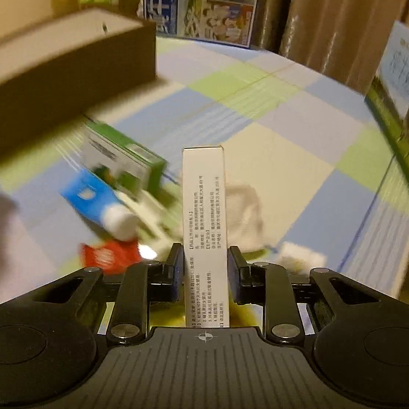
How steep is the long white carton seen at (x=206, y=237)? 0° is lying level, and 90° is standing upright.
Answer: 25 degrees
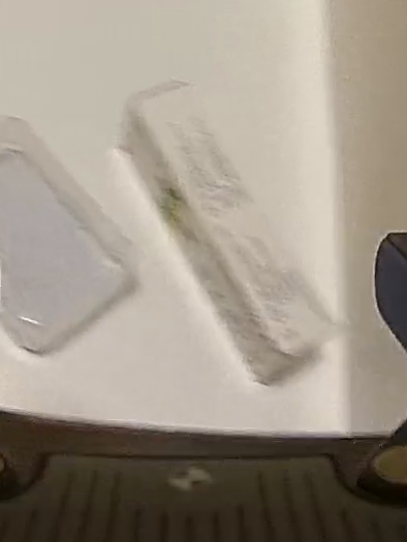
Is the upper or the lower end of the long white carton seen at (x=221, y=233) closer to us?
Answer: lower
